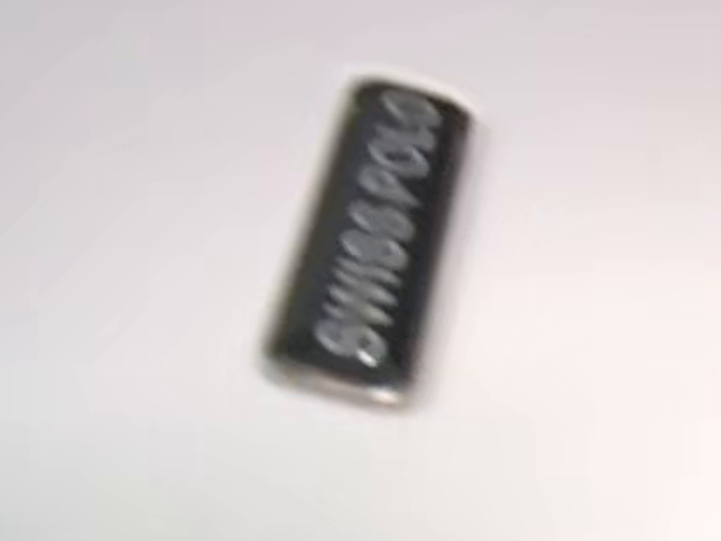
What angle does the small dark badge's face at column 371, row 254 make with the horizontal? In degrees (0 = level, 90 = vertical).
3 degrees.
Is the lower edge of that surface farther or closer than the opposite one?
Closer.
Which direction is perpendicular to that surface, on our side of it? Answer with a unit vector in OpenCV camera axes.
(0.03, -0.82, -0.57)
